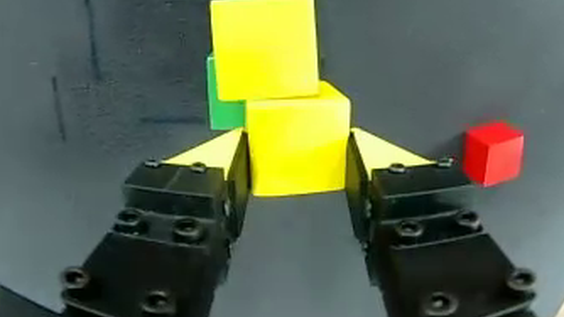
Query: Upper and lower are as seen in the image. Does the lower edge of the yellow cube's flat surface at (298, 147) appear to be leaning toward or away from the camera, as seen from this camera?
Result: Away.
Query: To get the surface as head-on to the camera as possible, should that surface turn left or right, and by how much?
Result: Turn it left by 5 deg.
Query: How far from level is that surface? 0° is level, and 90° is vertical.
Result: 5 deg.
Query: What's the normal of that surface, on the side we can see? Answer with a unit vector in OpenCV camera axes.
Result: x=0.03, y=0.50, z=-0.87
